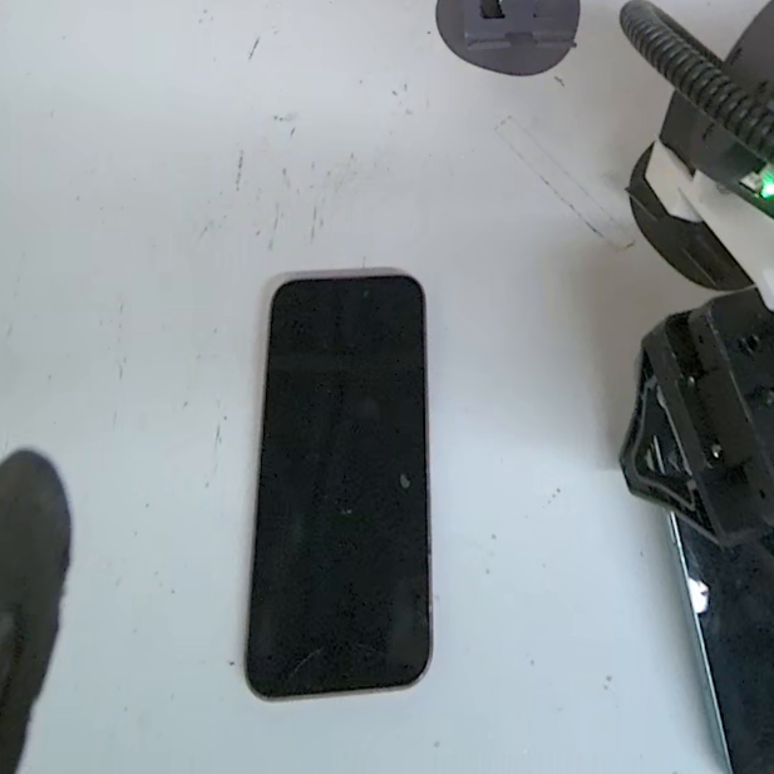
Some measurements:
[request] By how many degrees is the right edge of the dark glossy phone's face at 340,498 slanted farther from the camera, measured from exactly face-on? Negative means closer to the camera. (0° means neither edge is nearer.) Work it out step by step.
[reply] Normal (right, down, forward): x=-0.03, y=-0.19, z=-0.98
Result: -5
